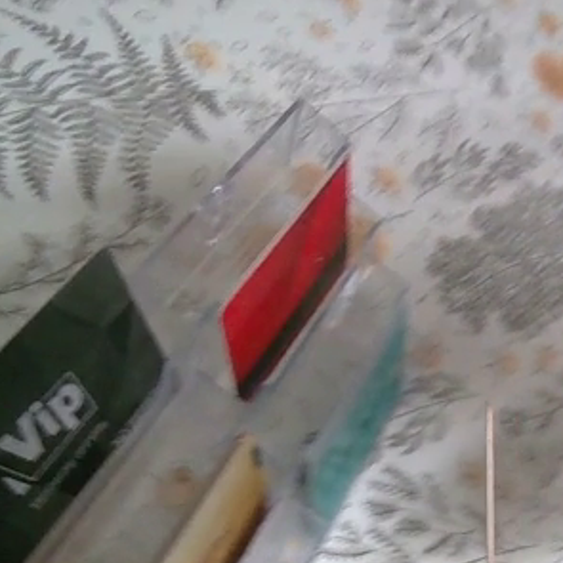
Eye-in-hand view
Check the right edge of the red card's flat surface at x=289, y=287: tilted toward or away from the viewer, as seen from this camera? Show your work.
Normal (right, down, forward): [0.87, 0.29, -0.40]
Result: away
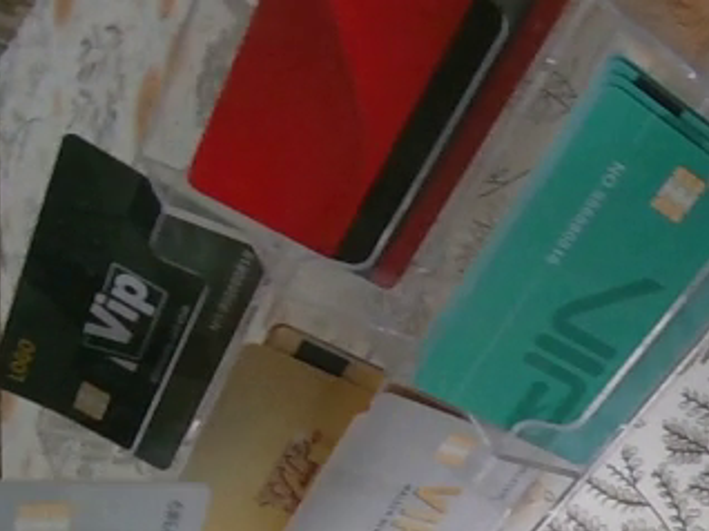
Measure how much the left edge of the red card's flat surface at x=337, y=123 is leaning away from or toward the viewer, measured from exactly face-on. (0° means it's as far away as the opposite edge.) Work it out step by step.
Normal (right, down, forward): [-0.10, 0.47, -0.88]
Result: away by 7°
